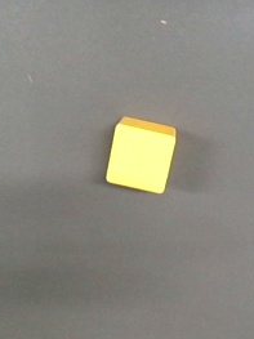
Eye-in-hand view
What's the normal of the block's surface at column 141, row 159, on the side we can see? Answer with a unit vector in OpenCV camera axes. (-0.09, 0.20, -0.98)
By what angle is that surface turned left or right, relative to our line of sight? 4° left
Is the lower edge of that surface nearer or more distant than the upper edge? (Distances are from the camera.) More distant
